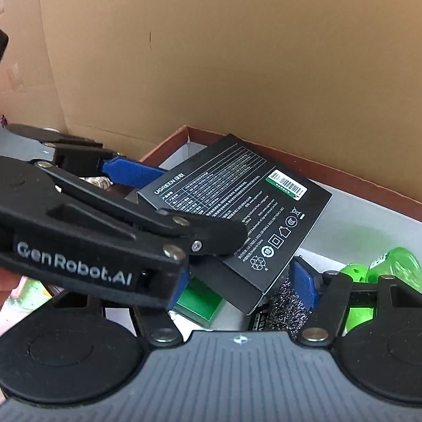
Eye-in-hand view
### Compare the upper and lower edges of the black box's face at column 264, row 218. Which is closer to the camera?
the lower edge

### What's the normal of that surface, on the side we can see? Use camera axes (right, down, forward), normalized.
(-0.07, -0.69, -0.72)

